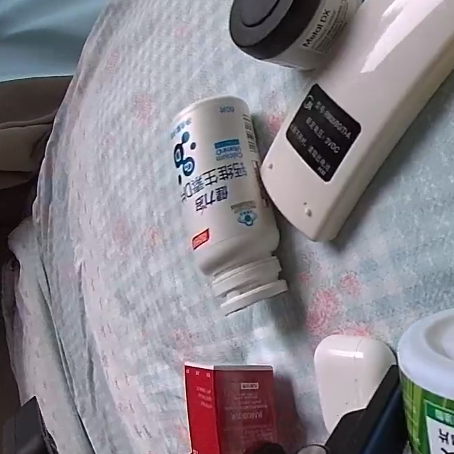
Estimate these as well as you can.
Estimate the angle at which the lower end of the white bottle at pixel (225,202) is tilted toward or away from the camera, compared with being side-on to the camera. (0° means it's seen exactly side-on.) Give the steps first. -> Ends: lower (252,305); upper (210,97)
Axis, upper to lower (right, down, forward): [0.26, 0.96, -0.13]
Result: 11° toward the camera
